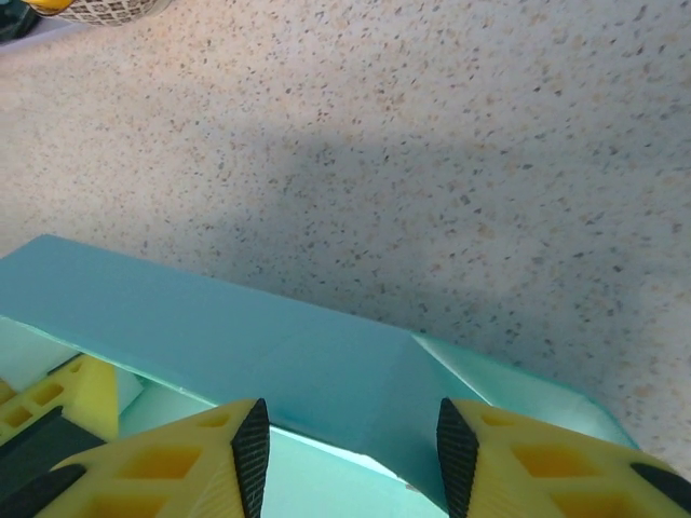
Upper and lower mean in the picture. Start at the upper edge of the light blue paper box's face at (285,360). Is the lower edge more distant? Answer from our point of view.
No.
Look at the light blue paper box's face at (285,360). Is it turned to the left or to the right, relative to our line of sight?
Left.
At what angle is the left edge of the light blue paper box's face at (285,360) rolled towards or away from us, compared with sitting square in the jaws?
4° away.
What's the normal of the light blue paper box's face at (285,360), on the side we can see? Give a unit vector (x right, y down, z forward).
[-0.09, -0.77, -0.63]
